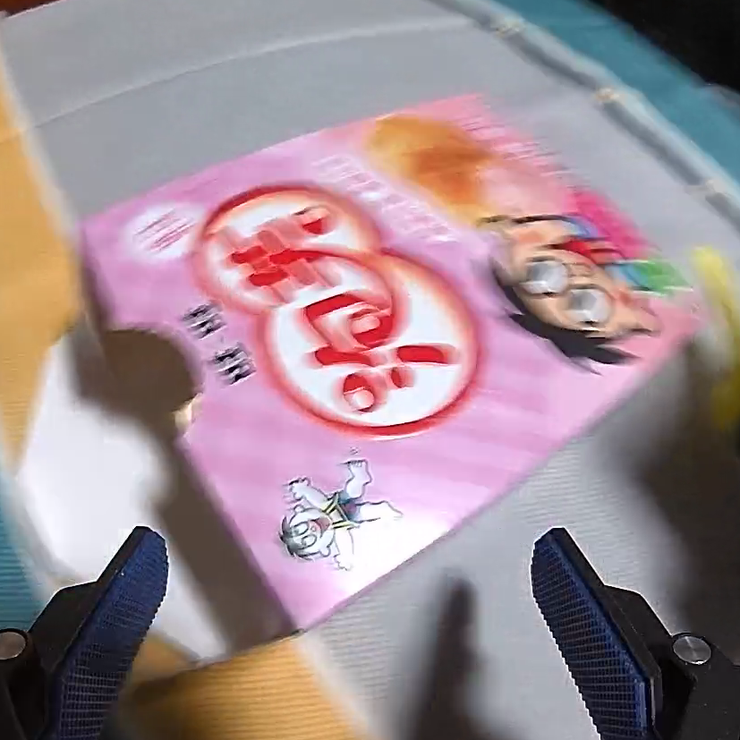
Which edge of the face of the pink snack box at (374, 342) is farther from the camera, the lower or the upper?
upper
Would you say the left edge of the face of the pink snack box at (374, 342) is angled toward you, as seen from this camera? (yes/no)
yes
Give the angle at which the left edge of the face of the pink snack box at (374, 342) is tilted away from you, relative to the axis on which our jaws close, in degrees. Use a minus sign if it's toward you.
-8
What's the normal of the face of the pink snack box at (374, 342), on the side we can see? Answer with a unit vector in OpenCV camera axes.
(0.19, -0.51, -0.84)
